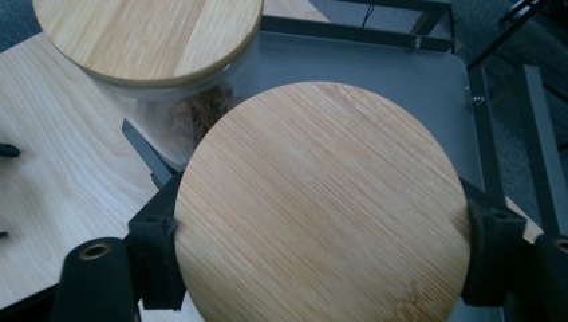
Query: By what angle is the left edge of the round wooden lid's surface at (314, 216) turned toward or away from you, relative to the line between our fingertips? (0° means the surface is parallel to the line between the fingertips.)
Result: 0°
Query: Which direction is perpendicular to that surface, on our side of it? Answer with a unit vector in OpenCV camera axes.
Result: [0.00, -0.15, -0.99]
